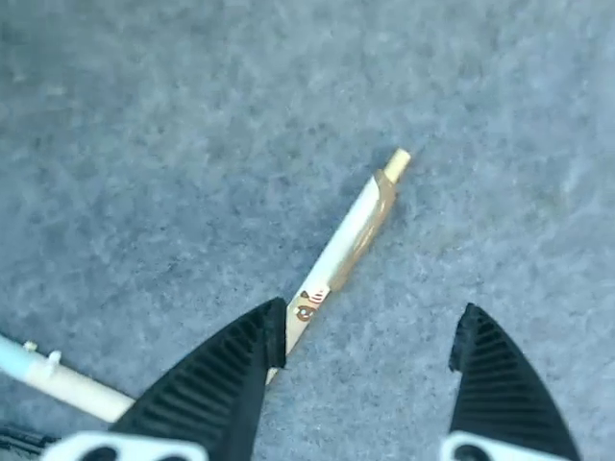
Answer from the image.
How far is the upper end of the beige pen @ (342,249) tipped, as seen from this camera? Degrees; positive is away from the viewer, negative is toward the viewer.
-14
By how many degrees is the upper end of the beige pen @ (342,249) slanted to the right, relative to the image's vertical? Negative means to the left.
33
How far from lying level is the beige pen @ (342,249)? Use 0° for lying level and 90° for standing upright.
1°
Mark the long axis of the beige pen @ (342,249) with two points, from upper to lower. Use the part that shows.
(407,151) and (278,347)
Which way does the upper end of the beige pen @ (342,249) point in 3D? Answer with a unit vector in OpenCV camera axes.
x=0.52, y=-0.82, z=-0.23
